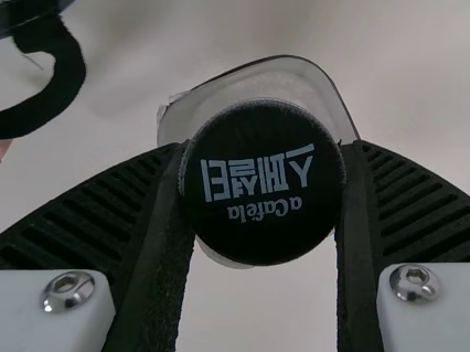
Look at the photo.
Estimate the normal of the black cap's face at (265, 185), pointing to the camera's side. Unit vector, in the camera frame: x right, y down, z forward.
[-0.09, 0.18, -0.98]
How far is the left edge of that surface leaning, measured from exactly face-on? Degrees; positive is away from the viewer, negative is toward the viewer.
1
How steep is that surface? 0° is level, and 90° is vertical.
10°
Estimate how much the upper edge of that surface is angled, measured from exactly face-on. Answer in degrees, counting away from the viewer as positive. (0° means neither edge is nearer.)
-12
